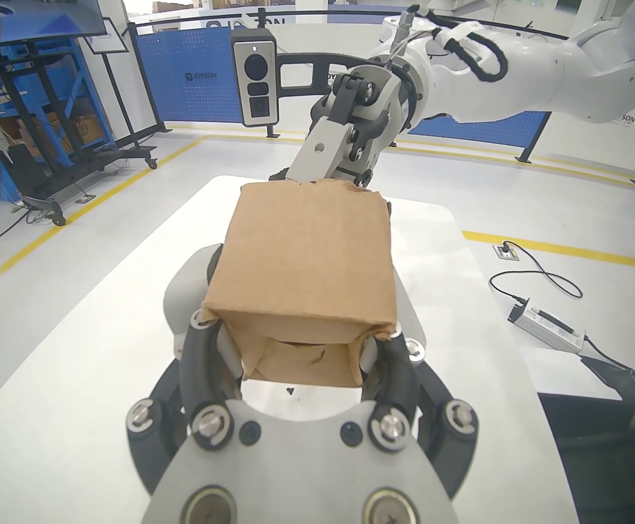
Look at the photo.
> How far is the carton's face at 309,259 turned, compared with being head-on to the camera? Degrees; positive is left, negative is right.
-3
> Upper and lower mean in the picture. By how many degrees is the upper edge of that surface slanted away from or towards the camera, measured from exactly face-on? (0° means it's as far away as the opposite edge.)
34 degrees away
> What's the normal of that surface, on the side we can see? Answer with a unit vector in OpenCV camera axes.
x=0.07, y=-0.56, z=-0.83
